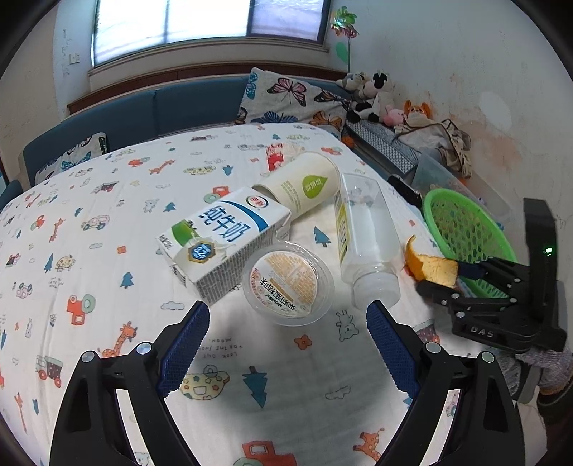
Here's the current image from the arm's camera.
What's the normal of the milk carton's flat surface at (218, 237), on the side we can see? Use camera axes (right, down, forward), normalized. x=0.08, y=-0.72, z=-0.69
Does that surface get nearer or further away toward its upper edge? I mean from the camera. further away
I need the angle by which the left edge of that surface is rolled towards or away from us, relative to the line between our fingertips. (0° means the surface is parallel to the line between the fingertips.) 4° towards
